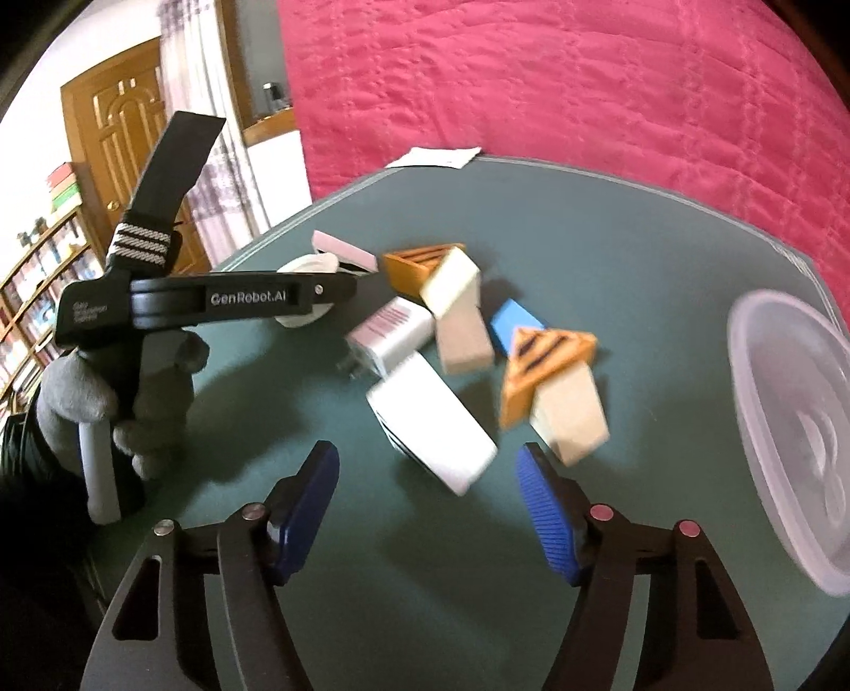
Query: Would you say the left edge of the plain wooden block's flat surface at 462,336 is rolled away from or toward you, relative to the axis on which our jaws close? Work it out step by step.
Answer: Normal (right, down, forward): (-0.14, -0.68, -0.72)
Line between the fingertips: (1.00, 0.00, 0.00)
Result: Away from me
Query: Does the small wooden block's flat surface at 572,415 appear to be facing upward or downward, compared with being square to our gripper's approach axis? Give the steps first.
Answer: Normal (right, down, forward): (0.16, -0.07, -0.98)
Fingers: (0.00, -0.21, 0.98)
Result: Upward
